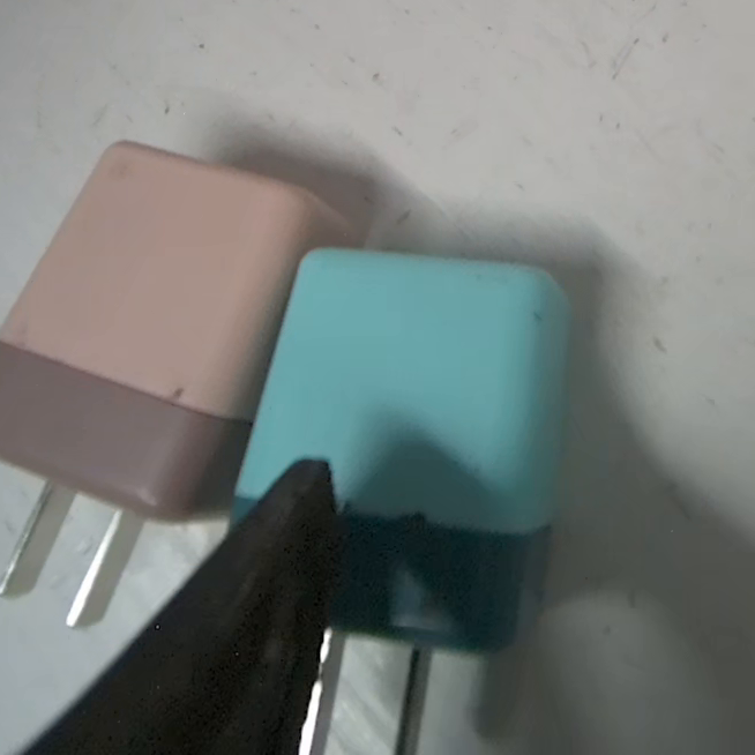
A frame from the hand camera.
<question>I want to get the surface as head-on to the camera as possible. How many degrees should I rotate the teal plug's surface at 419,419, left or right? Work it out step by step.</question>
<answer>Normal (right, down, forward): x=-0.34, y=-0.12, z=-0.93
Result: Turn it right by 17 degrees</answer>
